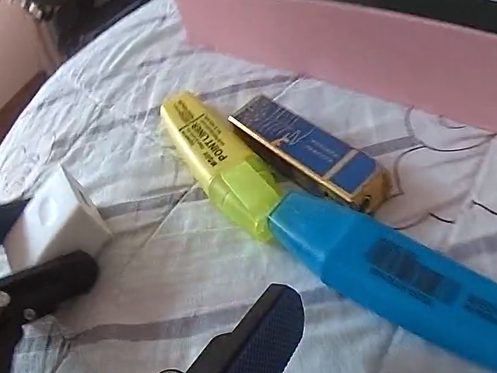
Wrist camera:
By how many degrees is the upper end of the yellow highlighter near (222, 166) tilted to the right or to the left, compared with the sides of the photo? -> To the left by 39°.
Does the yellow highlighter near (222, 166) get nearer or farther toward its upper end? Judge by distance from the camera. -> Farther.
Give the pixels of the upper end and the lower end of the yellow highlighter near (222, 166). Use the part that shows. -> (170, 96) and (278, 233)
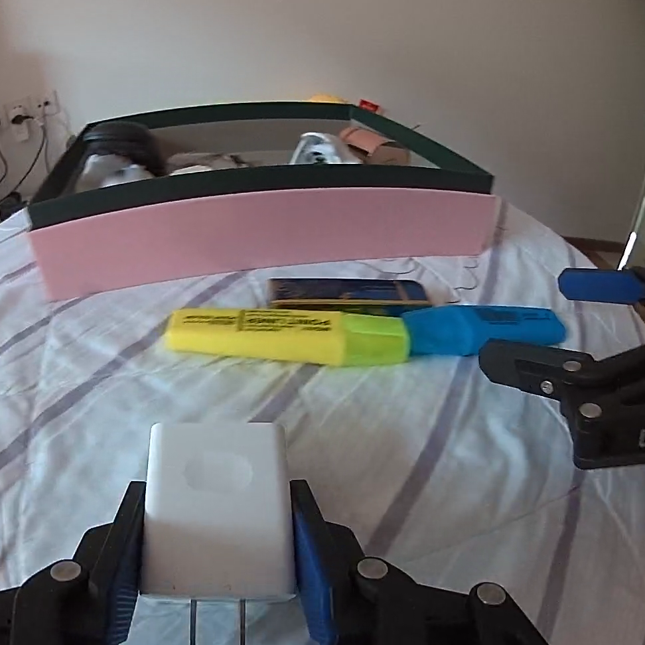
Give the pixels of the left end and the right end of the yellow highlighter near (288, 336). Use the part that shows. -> (165, 329) and (410, 346)
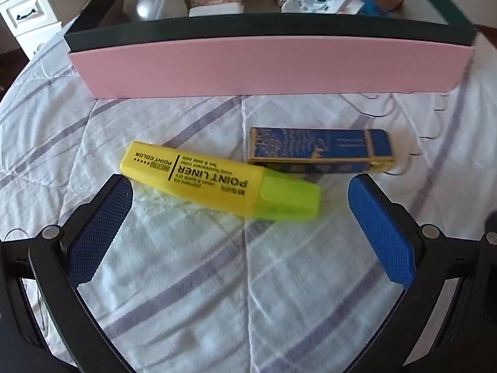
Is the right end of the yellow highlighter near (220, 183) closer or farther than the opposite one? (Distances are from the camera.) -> Closer.
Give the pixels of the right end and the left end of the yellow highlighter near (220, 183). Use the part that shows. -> (319, 204) and (123, 153)
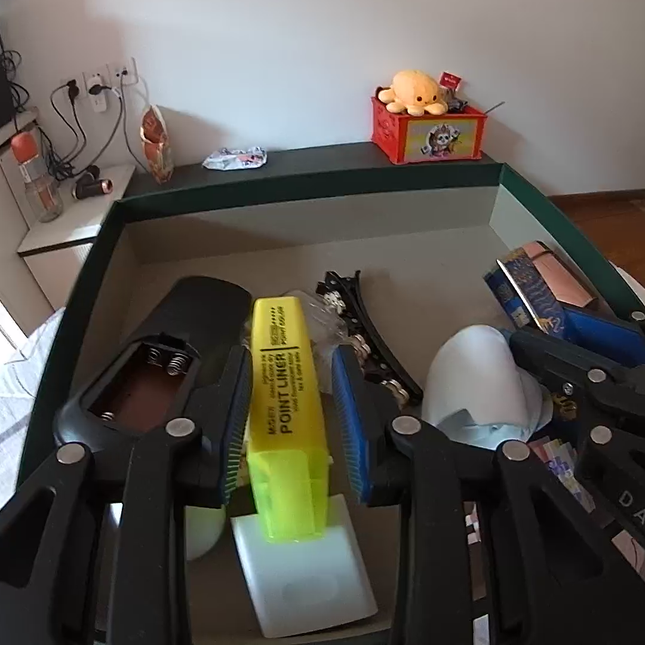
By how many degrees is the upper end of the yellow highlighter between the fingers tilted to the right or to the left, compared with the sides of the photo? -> To the left by 4°.
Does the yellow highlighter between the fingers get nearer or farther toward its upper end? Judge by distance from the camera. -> Farther.
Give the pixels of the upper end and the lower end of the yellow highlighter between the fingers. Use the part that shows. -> (279, 296) and (295, 541)
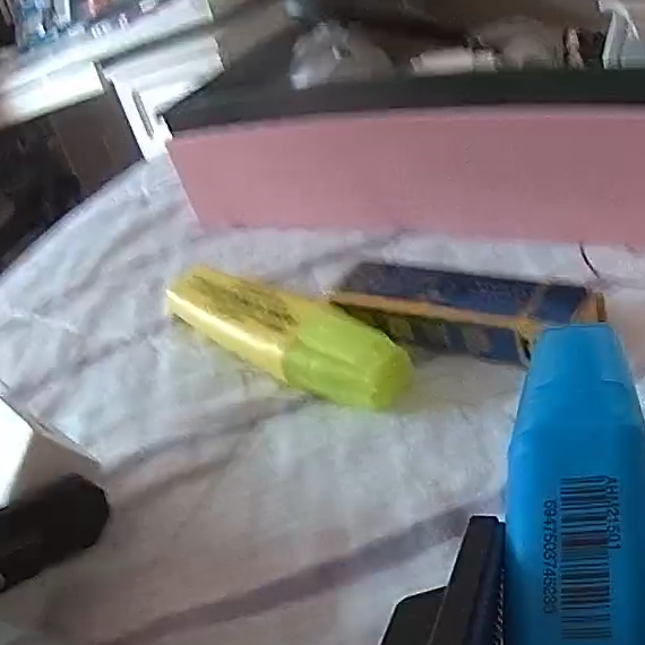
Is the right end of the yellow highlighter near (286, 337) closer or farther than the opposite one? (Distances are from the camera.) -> Closer.
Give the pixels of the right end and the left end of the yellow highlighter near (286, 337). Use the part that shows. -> (405, 389) and (169, 283)
